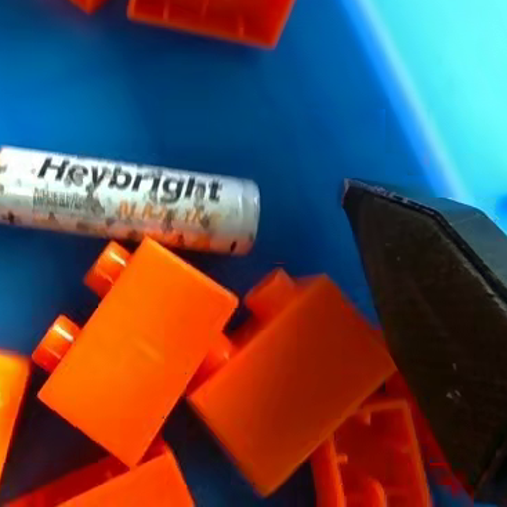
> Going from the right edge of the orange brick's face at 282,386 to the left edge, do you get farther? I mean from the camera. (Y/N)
N
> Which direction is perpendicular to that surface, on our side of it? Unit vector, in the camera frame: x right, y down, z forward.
(0.24, -0.11, -0.96)
